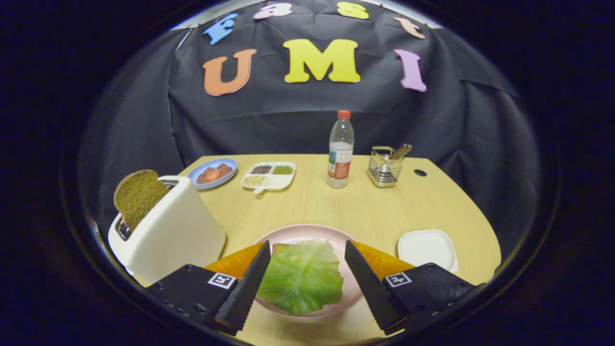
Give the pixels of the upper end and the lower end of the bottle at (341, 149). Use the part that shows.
(344, 110) and (336, 187)

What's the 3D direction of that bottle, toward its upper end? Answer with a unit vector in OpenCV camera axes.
[0.02, -0.91, -0.41]

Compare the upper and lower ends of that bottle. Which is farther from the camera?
the lower end

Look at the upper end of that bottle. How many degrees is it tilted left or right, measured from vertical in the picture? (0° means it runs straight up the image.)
6 deg right

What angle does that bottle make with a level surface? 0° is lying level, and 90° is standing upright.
83 deg

